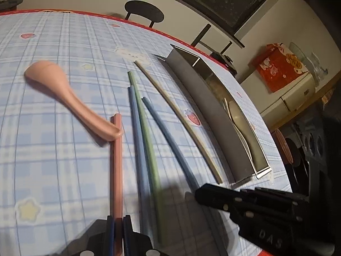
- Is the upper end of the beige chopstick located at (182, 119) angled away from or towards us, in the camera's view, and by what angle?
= 20 degrees away
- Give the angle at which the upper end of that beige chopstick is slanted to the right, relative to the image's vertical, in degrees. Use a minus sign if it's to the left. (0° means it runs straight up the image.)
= -35
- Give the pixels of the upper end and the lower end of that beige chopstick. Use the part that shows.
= (134, 61) and (221, 183)
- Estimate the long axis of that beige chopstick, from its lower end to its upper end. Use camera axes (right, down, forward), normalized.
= (-0.53, -0.80, 0.28)
